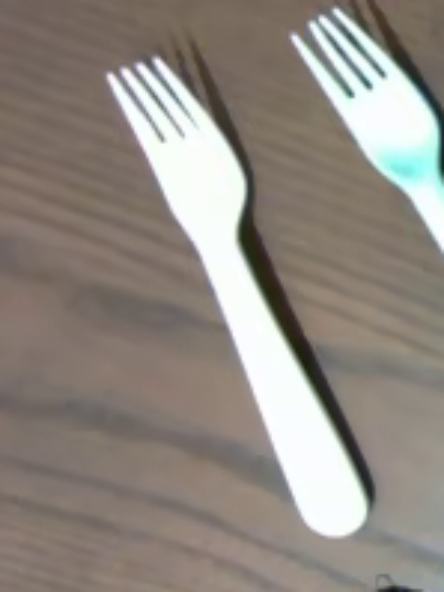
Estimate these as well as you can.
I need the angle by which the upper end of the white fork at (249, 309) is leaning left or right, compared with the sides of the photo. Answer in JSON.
{"direction": "left", "degrees": 23}
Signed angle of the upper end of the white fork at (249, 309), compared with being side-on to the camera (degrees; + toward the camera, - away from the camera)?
-4
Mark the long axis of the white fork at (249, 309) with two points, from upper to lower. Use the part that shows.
(147, 62) and (343, 535)
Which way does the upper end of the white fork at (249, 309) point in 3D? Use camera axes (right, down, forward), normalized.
(-0.33, -0.94, 0.08)
